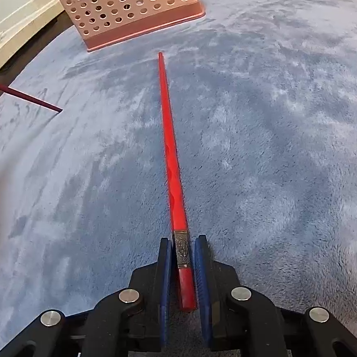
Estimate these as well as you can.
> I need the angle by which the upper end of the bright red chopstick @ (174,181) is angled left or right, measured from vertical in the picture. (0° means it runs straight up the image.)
Left by 6 deg.
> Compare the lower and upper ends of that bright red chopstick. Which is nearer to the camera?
Lower.
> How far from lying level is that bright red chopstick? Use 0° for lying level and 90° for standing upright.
0 deg.
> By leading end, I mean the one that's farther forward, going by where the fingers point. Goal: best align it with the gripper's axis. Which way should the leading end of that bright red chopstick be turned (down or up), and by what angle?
Turn it down by 39 deg.
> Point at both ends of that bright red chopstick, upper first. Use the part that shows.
(160,52) and (189,311)
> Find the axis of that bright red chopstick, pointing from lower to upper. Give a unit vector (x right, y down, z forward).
(-0.10, -0.79, 0.60)
